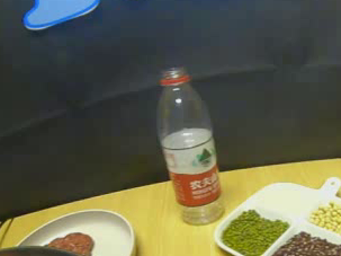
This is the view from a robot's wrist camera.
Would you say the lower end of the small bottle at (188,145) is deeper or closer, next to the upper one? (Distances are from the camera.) deeper
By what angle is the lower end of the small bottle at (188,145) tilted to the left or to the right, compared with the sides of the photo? right by 11°
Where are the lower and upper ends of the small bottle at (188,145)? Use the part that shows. (203,224) and (174,67)
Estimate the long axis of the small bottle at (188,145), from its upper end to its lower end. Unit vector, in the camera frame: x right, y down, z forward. [0.18, 0.97, 0.18]
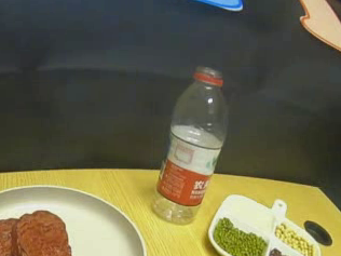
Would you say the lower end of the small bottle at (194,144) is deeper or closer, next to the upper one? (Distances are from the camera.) deeper
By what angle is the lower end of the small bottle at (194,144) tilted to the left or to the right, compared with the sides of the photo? left by 15°
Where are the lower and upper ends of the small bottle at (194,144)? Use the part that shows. (169,221) and (210,68)
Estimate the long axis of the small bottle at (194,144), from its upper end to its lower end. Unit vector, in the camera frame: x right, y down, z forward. [-0.25, 0.95, 0.18]
